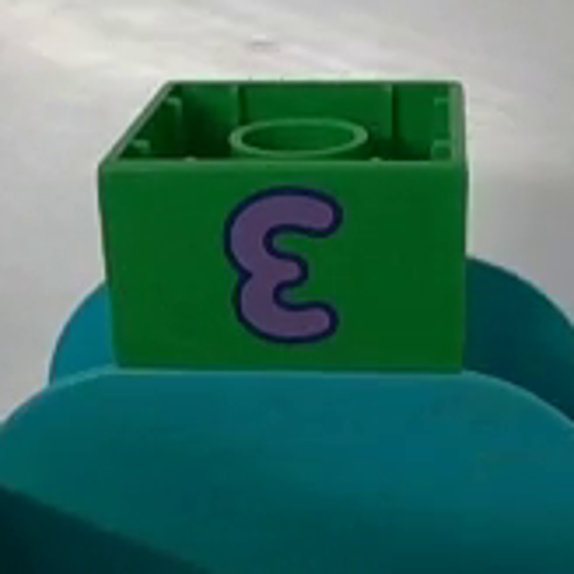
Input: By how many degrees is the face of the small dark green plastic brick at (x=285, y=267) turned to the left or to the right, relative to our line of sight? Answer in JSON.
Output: {"direction": "left", "degrees": 5}
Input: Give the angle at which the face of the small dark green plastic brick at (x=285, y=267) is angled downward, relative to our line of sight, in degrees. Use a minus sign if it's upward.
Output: 20
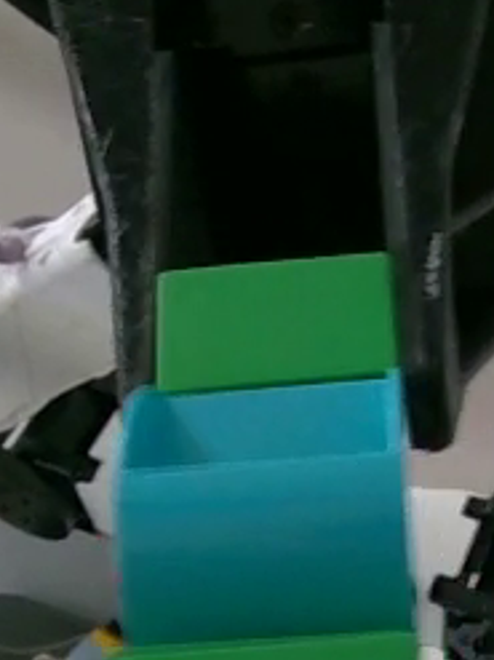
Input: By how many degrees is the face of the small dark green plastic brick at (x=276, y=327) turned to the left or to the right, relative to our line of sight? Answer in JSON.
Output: {"direction": "left", "degrees": 11}
